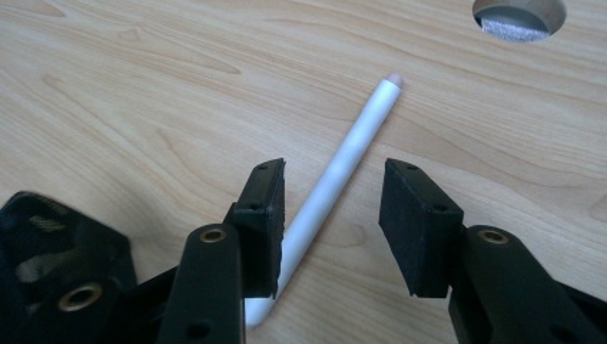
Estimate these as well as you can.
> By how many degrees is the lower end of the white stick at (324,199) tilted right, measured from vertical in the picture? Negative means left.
-29
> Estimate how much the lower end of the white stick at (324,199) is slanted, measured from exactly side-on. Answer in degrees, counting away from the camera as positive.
-15
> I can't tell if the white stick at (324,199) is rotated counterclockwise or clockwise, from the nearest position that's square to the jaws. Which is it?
Clockwise
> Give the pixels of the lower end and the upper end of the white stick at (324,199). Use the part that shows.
(251,329) and (395,73)
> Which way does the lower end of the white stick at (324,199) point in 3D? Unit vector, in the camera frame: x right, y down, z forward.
(-0.50, 0.83, -0.25)
